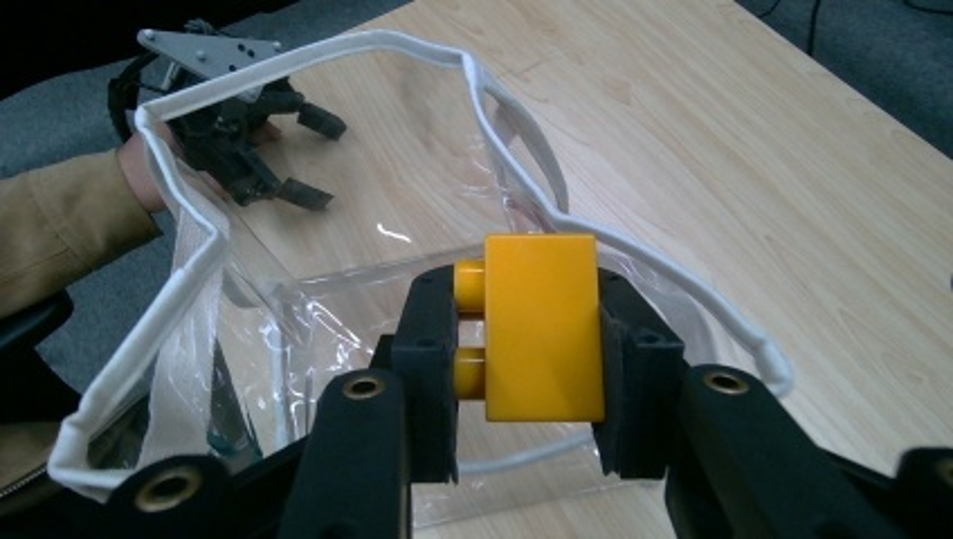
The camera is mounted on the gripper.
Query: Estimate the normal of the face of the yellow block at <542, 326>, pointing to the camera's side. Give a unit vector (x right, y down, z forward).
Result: x=-0.07, y=-0.22, z=-0.97
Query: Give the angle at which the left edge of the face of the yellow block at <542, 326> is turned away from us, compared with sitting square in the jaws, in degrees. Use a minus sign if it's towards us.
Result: 4
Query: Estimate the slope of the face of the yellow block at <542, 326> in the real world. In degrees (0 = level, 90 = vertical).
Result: 13°
